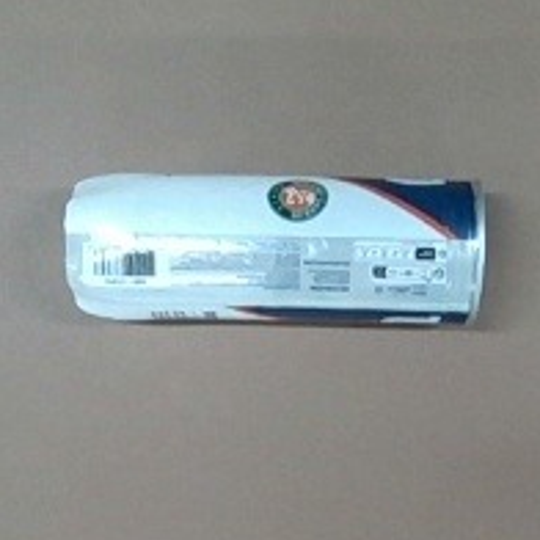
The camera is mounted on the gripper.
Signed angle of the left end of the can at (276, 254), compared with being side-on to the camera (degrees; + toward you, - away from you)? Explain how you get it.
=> Ends: left (66, 250); right (484, 258)
Axis, right to left (right, down, forward): x=-1.00, y=-0.02, z=0.06
Result: -3
